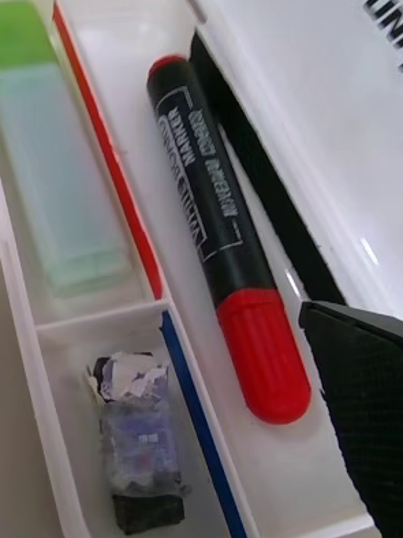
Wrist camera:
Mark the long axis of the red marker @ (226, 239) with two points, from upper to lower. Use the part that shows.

(163, 58) and (289, 423)

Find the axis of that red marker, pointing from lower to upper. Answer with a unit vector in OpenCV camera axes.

[-0.27, -0.87, 0.41]

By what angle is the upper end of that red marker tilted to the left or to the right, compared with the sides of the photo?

19 degrees to the left

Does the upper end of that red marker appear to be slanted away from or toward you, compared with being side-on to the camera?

Away from me

